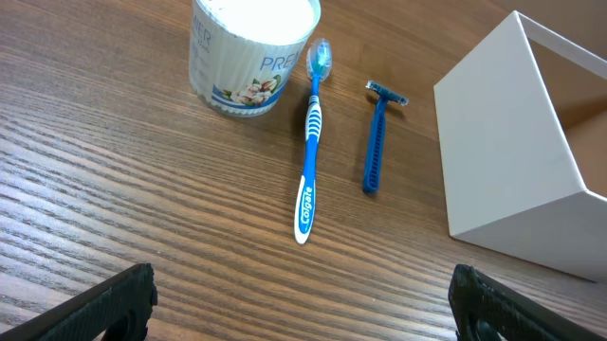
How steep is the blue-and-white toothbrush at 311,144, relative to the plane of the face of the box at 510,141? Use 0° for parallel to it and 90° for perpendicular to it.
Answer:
3°
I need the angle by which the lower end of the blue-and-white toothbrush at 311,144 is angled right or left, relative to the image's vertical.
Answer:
5° left
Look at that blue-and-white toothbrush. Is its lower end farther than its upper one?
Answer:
No
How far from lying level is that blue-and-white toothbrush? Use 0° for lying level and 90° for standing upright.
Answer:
1°
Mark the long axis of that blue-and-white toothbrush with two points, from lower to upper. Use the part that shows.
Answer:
302,244 and 321,38
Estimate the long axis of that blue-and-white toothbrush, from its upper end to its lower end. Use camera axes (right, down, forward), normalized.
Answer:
(-0.09, 0.87, -0.49)
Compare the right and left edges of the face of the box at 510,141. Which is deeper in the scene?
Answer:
Left
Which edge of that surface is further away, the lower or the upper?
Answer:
Upper
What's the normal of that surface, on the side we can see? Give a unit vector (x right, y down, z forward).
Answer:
(-0.93, -0.29, -0.23)
